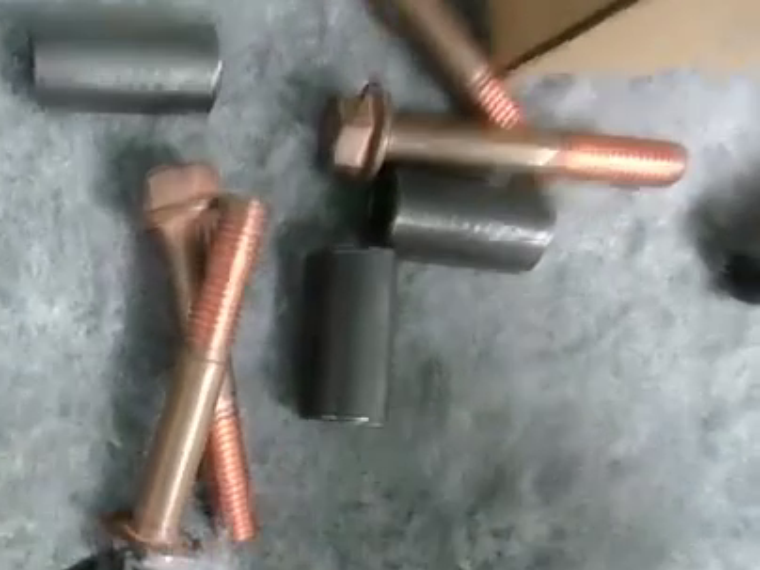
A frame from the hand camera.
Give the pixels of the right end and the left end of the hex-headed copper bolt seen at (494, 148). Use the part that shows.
(685, 168) and (322, 132)
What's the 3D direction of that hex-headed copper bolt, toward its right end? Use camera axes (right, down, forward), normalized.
[0.92, 0.09, 0.39]
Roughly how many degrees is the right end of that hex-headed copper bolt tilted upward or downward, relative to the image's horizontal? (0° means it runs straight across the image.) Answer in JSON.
{"direction": "down", "degrees": 6}
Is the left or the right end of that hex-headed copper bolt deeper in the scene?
The right end
